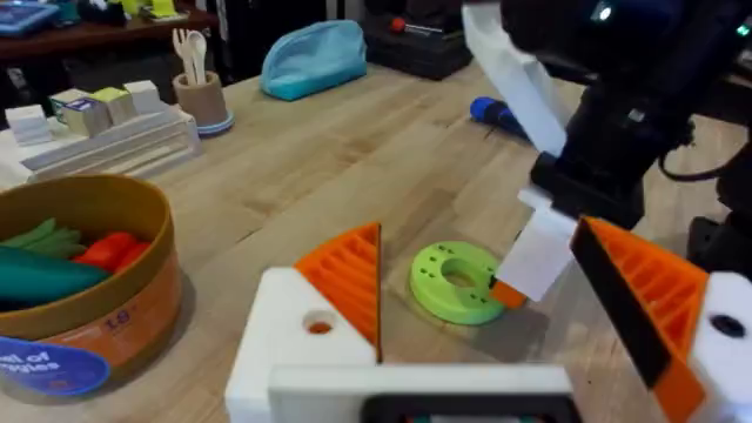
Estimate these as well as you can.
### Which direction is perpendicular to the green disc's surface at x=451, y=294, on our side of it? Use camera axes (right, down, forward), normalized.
[0.07, -0.79, -0.61]

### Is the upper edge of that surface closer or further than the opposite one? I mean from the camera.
Further

